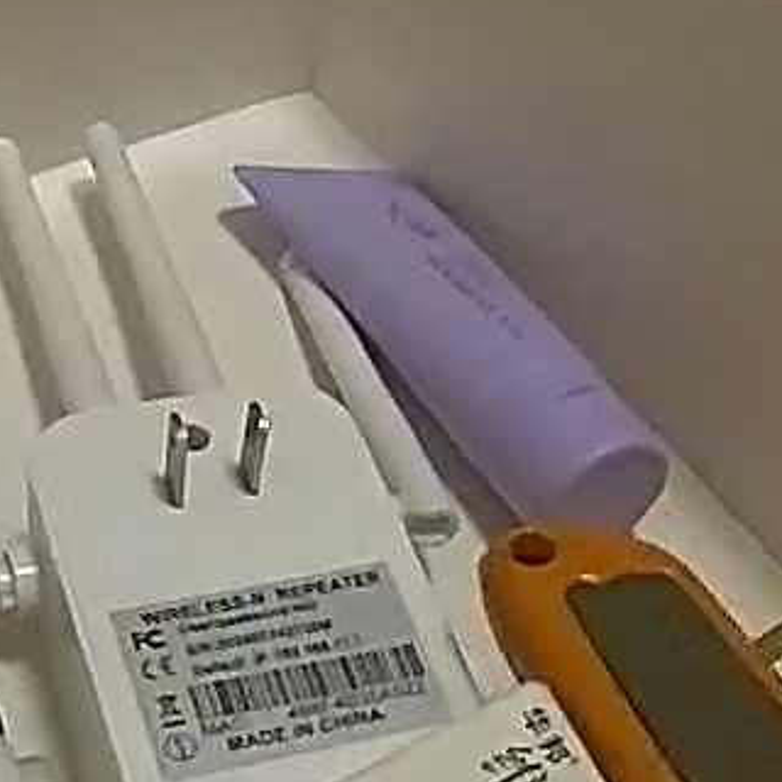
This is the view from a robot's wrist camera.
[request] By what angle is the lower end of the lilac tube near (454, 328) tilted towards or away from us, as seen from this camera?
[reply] 40 degrees towards
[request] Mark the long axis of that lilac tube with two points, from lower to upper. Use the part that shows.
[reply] (632, 521) and (274, 138)
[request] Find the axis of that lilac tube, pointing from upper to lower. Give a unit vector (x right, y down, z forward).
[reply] (0.51, 0.59, -0.62)
